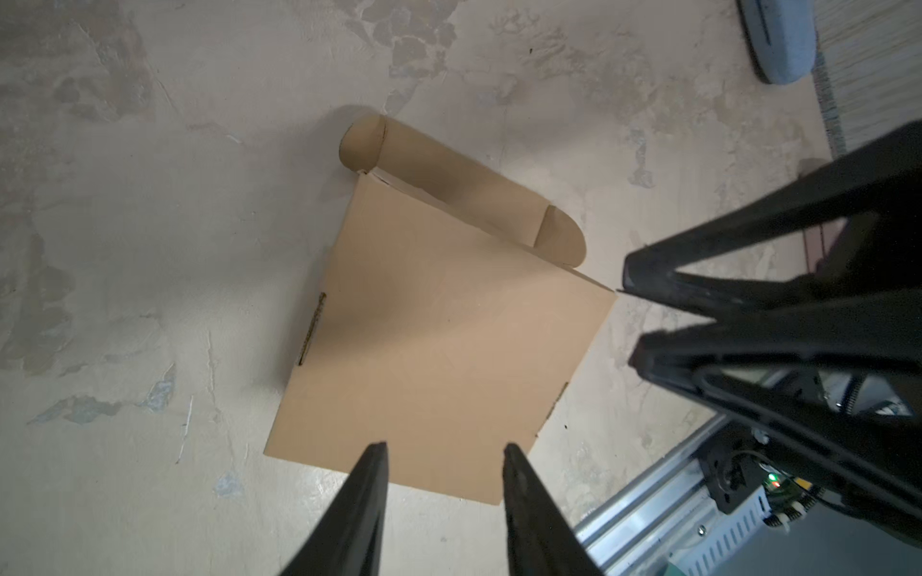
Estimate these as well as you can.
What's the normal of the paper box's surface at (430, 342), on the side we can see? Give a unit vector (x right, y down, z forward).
[0.21, 0.33, -0.92]

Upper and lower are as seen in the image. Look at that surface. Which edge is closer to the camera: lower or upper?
upper

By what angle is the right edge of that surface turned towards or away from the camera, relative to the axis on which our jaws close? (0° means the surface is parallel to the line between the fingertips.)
away by 8°

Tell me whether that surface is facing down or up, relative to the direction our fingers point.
up

